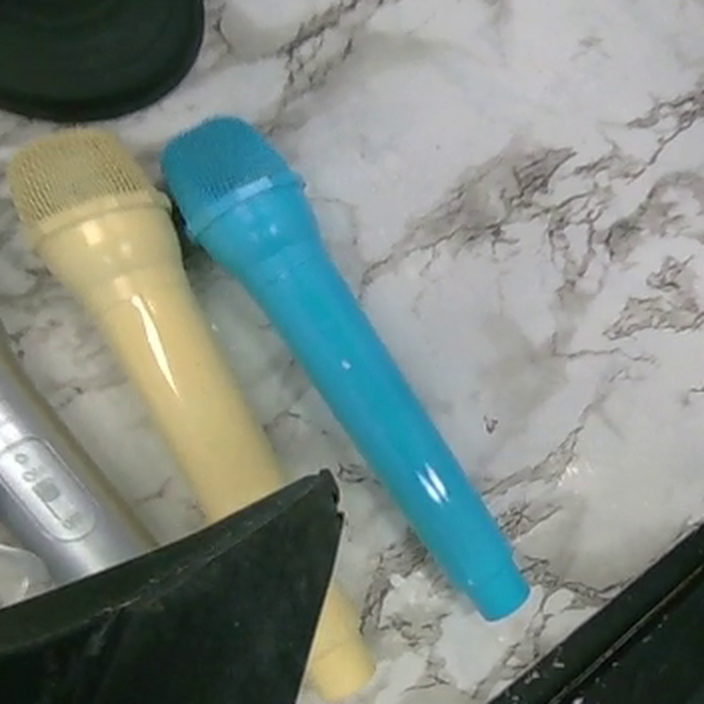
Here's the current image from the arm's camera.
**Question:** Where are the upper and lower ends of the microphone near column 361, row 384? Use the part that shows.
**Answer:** column 191, row 129 and column 513, row 611

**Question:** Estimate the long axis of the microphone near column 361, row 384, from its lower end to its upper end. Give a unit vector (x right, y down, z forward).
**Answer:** (-0.53, -0.84, -0.02)

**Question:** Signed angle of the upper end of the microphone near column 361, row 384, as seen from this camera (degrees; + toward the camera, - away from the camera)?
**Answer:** 4

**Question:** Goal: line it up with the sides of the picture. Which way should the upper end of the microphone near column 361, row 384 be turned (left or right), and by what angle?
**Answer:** Turn it 34 degrees right.

